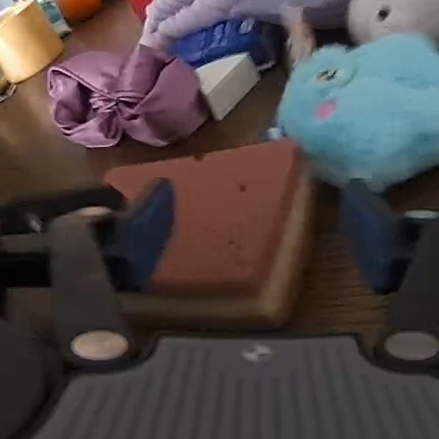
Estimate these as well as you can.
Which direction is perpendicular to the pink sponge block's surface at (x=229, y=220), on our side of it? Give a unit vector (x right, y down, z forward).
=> [-0.37, -0.70, -0.62]
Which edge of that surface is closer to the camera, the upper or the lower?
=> Lower.
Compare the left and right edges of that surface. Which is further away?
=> Left.
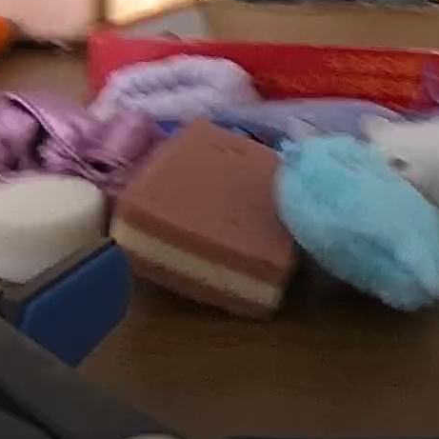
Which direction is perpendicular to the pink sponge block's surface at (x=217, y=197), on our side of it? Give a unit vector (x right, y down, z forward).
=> [0.27, -0.81, -0.52]
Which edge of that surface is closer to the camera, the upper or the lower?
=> Lower.
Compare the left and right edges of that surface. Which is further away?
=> Right.
